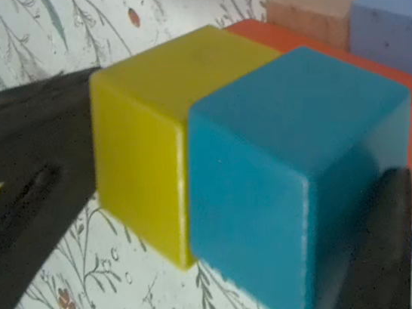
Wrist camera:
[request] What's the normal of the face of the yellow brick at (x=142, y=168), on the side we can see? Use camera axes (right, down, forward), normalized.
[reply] x=-0.76, y=0.42, z=-0.50
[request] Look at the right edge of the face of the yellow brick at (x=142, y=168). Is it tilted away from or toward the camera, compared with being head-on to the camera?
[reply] Toward the camera
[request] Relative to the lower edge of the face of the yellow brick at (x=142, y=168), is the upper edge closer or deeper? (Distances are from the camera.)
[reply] Closer
